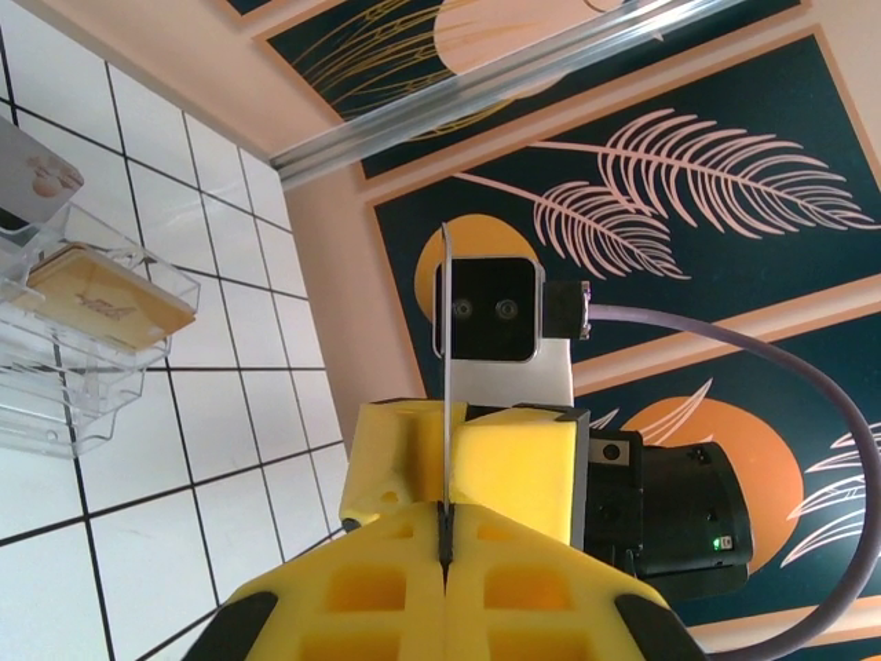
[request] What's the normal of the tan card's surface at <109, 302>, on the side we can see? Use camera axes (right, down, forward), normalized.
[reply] [0.38, 0.78, -0.51]
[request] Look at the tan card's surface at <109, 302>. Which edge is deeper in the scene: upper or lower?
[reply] the lower edge
